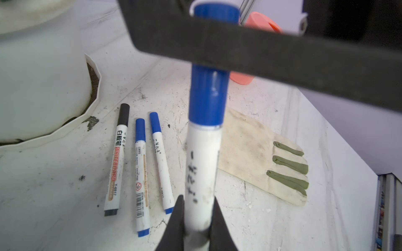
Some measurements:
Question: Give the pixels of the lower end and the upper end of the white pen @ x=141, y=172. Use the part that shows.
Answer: x=143, y=236 and x=139, y=118

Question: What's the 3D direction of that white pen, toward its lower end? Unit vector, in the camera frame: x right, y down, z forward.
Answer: [0.22, 0.87, -0.43]

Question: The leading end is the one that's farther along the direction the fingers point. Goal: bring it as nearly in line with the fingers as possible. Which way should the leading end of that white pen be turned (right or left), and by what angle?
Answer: Turn it right by 14 degrees.

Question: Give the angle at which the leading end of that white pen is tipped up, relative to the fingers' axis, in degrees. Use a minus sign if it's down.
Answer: 36

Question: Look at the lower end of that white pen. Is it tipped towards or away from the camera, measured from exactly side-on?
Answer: Towards.

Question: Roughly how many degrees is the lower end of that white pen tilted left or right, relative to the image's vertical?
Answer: Right by 2 degrees.

